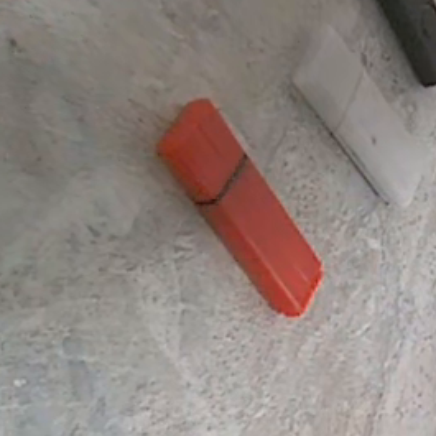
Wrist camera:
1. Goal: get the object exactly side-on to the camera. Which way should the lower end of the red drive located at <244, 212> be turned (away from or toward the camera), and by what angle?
Turn it toward the camera by 26 degrees.
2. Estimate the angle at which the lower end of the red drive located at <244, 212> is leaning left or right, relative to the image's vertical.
Right by 34 degrees.
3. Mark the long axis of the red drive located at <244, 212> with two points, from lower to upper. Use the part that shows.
<310, 308> and <177, 112>
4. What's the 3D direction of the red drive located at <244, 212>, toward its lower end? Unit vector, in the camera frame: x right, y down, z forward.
[0.53, 0.73, 0.43]
